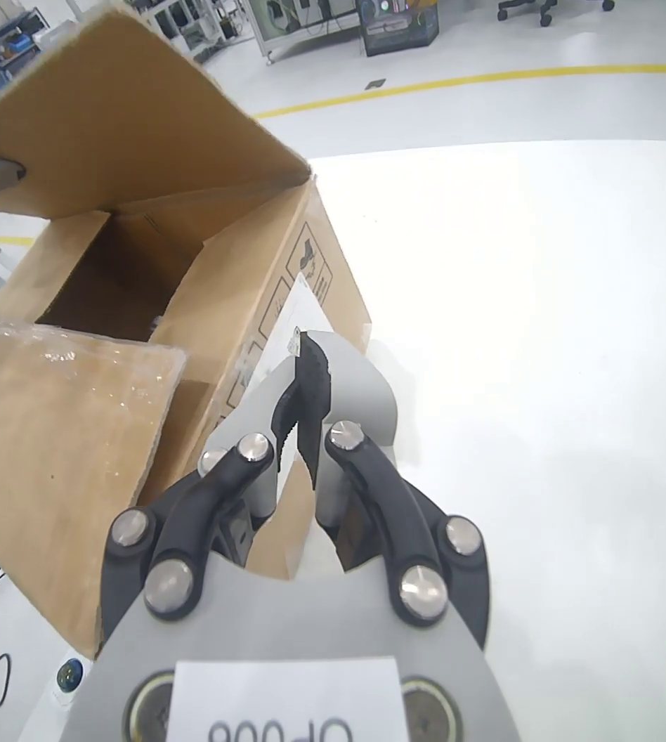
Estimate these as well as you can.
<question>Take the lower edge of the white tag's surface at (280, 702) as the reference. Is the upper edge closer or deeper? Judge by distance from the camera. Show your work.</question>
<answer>Normal (right, down, forward): x=0.05, y=-0.82, z=-0.57
Result: Deeper</answer>
